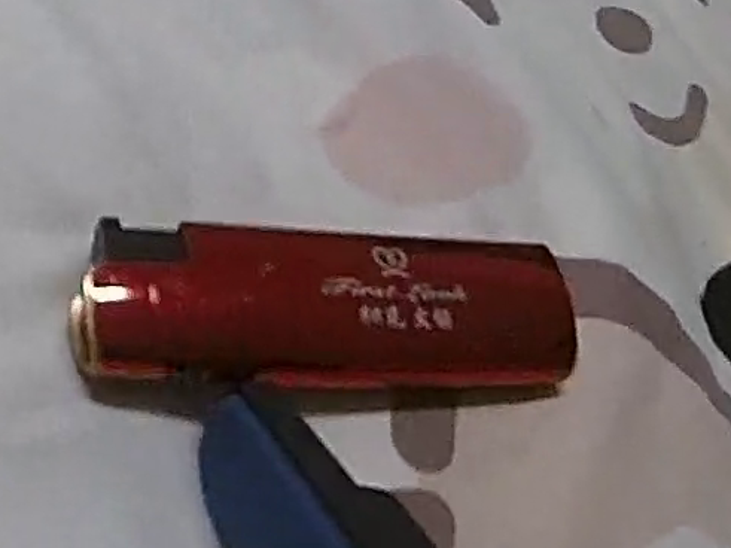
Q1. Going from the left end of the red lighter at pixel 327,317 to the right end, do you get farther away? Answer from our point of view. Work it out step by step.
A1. Ends: right 579,334; left 71,292
Axis, left to right (right, down, forward): (0.87, 0.10, 0.48)
Result: yes

